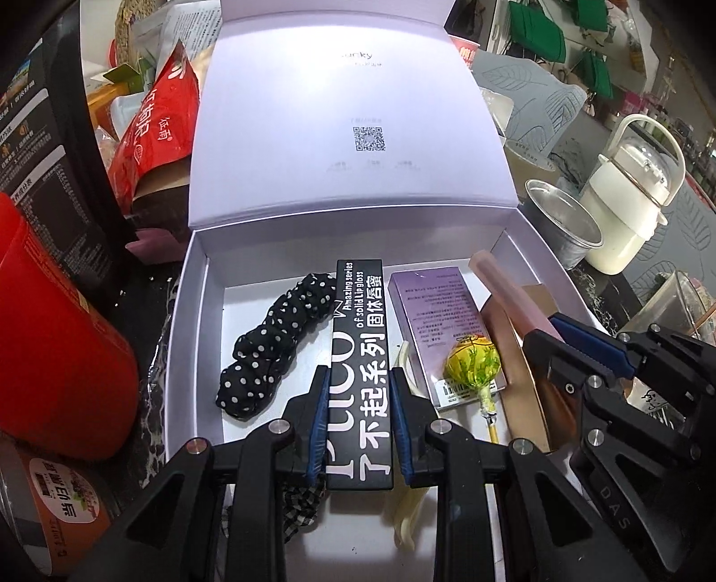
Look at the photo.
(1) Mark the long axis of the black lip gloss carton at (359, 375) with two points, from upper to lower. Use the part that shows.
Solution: (362, 258) and (356, 491)
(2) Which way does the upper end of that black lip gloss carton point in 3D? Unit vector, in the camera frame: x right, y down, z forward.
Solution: [0.02, -0.76, 0.65]
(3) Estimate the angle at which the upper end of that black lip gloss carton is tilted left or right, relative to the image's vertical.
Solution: Right by 1 degree.
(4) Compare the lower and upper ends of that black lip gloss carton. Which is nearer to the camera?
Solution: Lower.
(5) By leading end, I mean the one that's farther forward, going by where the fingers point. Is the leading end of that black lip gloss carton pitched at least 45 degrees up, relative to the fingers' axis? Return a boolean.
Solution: False
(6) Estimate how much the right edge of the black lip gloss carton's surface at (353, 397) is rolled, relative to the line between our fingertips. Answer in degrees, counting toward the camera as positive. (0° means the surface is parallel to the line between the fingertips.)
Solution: -1
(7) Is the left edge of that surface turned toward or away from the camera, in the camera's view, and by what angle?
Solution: Toward by 1 degree.
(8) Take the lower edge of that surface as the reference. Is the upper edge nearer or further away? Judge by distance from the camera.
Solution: Further away.
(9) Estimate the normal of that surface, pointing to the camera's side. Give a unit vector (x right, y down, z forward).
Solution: [0.04, -0.65, -0.76]
